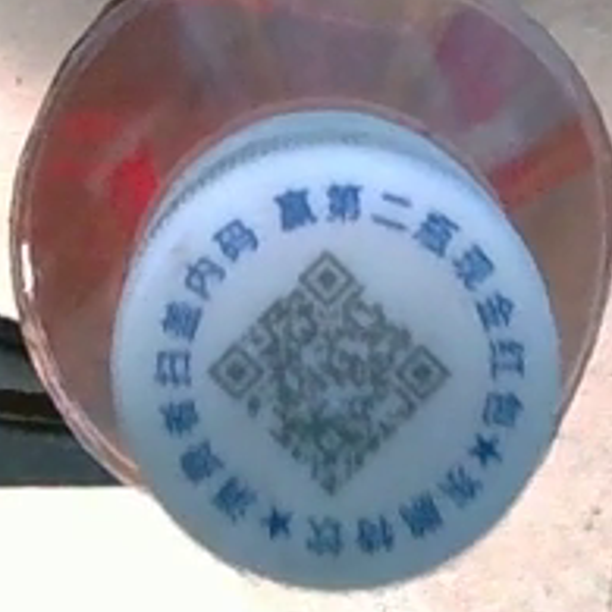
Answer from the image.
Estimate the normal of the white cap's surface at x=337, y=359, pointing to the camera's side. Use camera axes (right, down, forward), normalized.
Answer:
[-0.02, 0.33, -0.94]
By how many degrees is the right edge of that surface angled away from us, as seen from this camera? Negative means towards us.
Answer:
0
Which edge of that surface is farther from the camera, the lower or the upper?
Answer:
The lower edge.
